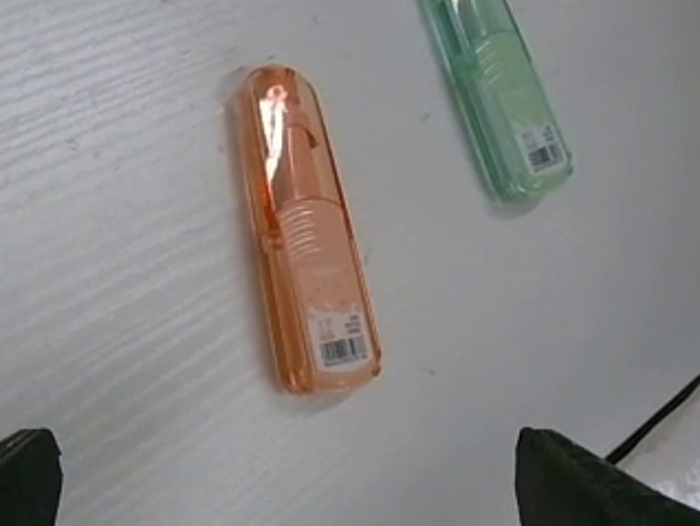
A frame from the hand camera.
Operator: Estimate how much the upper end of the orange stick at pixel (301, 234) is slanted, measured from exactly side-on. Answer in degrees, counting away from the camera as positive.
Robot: 11
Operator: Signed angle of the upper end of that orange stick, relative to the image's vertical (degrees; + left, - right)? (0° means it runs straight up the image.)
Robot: 12
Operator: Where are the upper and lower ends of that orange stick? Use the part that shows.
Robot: (265, 66) and (335, 394)
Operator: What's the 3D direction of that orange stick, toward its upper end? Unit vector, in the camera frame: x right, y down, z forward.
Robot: [-0.21, -0.97, 0.14]
